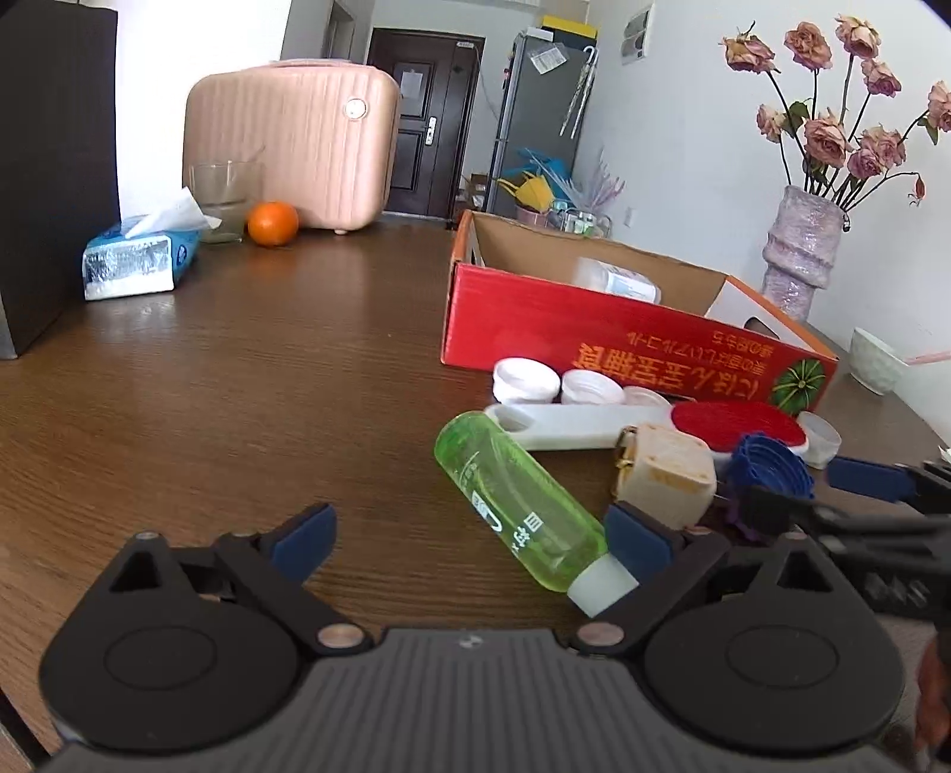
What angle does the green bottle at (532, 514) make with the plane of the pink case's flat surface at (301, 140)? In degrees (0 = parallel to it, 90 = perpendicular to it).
64°
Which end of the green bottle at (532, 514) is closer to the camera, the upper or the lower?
the lower end
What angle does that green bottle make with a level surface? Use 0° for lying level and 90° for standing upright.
0°
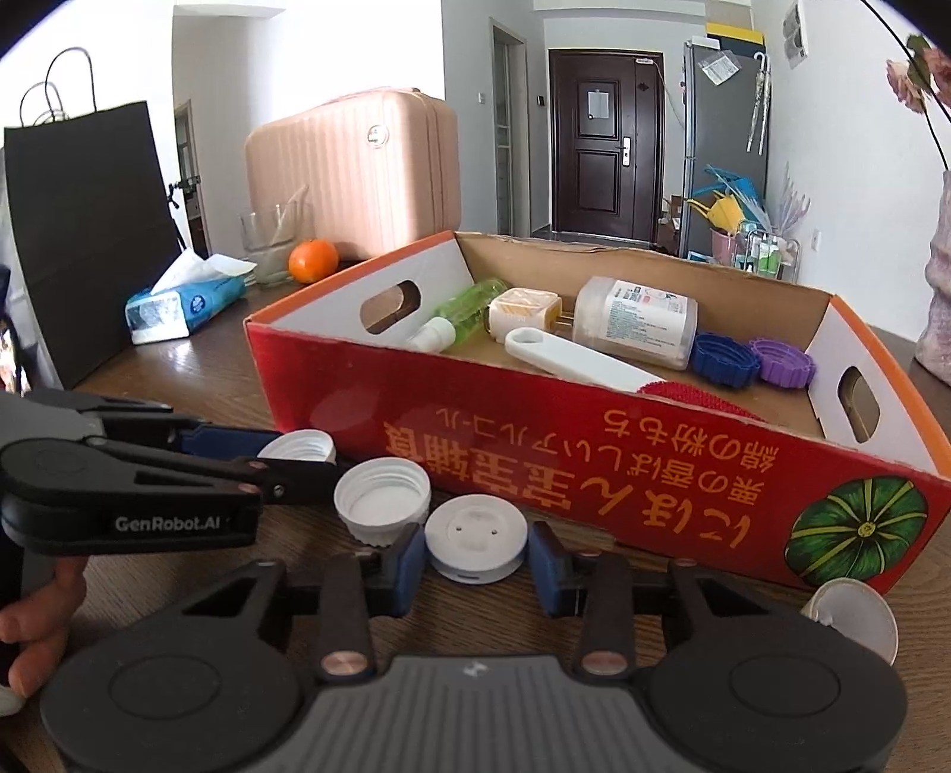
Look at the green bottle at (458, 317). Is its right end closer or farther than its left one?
farther
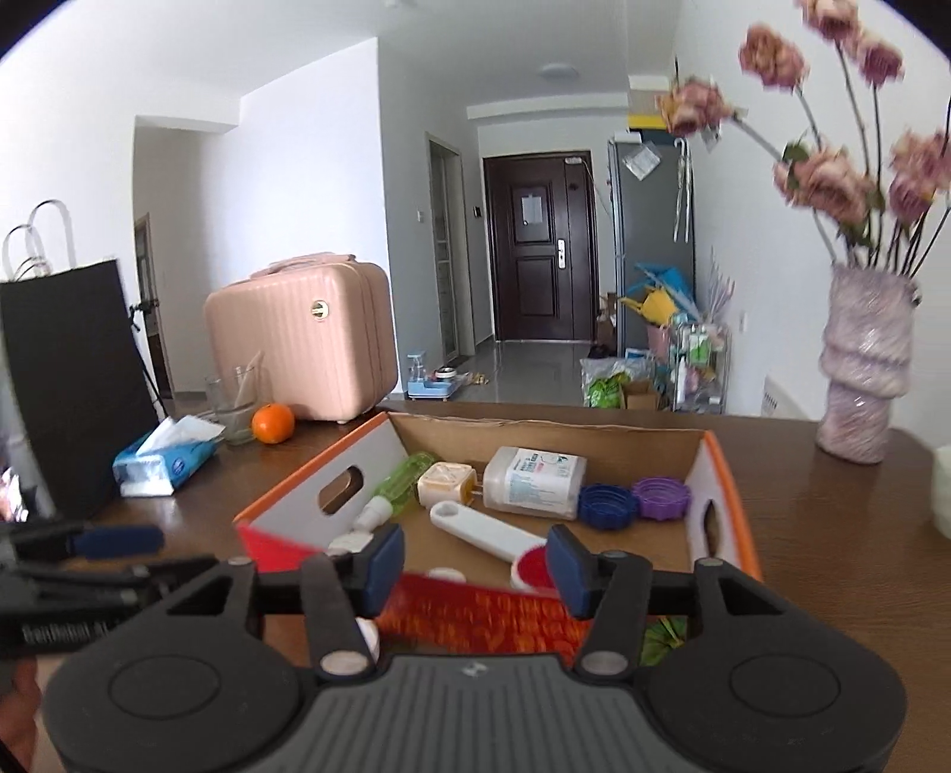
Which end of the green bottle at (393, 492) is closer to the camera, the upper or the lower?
the lower end
